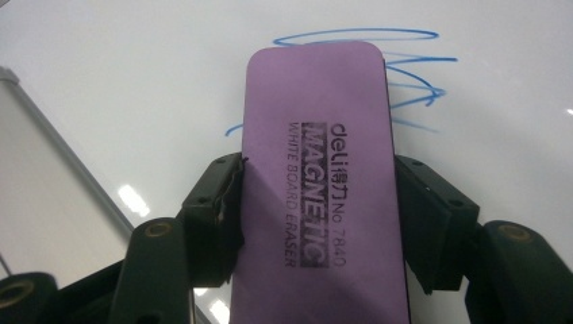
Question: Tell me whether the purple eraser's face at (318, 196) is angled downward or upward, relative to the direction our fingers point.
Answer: up

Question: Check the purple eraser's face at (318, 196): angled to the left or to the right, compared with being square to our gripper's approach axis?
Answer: left

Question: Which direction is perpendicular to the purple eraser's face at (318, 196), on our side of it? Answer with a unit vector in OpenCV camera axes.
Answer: [-0.11, -0.24, -0.96]

